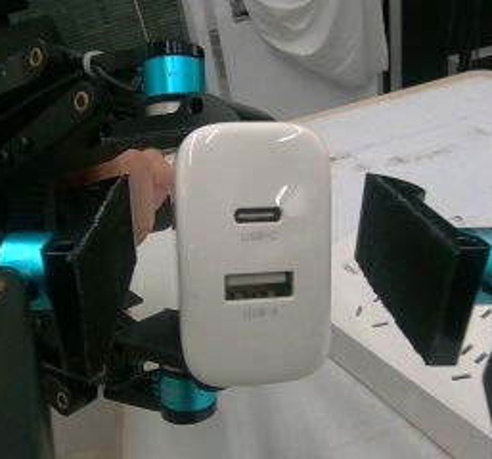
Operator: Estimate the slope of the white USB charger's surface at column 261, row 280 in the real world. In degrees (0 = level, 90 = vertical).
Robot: 73 degrees
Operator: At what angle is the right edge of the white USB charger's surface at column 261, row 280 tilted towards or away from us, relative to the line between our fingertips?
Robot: away by 7 degrees
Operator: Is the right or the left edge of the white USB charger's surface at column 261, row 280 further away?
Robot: right
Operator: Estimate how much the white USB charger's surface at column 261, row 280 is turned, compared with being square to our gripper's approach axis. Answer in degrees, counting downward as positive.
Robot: -7
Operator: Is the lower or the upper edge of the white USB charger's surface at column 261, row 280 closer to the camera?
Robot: upper
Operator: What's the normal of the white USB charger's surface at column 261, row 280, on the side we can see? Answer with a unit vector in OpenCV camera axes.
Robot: x=0.21, y=0.18, z=-0.96
